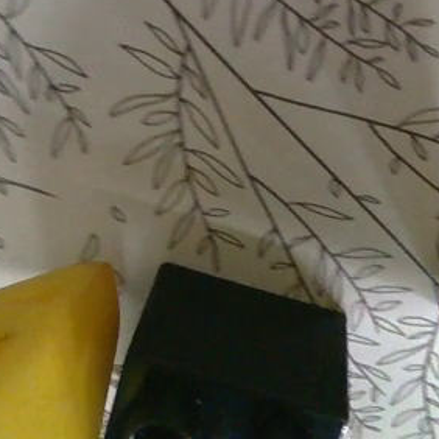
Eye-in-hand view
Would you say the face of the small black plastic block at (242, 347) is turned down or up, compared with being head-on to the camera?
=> Up
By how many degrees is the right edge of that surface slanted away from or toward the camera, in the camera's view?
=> 14° away
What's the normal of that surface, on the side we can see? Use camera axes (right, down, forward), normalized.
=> x=0.18, y=-0.71, z=-0.68
